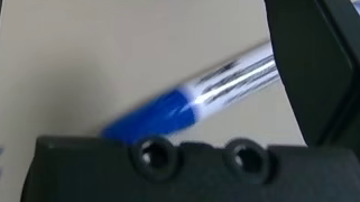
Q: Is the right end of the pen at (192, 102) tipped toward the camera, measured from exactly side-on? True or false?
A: False
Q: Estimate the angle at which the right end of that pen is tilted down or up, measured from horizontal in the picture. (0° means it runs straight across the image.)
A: 25° up
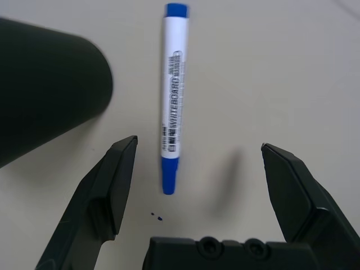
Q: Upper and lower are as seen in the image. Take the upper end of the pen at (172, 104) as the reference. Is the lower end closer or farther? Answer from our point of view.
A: Farther
